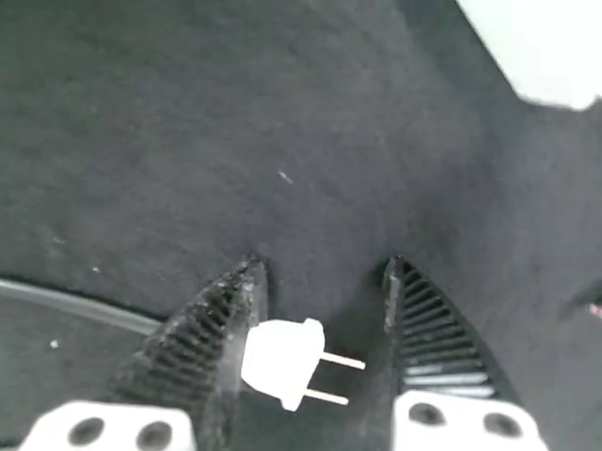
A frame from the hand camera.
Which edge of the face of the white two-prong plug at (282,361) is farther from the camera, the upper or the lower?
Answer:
Lower.
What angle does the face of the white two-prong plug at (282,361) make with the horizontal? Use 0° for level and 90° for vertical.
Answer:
2°.
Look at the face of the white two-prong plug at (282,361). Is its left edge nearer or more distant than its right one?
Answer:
Nearer.
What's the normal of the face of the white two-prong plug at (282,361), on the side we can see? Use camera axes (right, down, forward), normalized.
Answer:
(0.22, 0.35, -0.91)
